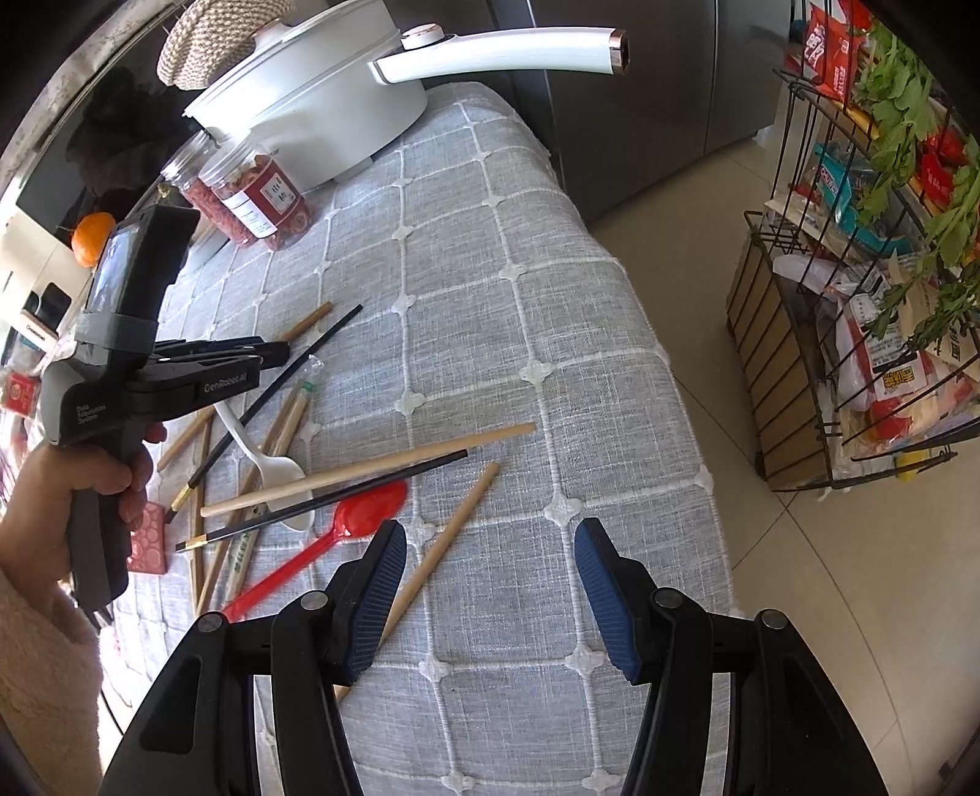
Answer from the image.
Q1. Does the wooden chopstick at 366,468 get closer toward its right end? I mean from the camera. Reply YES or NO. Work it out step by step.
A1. Ends: right 535,423; left 200,512
Axis, left to right (right, down, forward): x=0.96, y=-0.27, z=-0.09
Result: YES

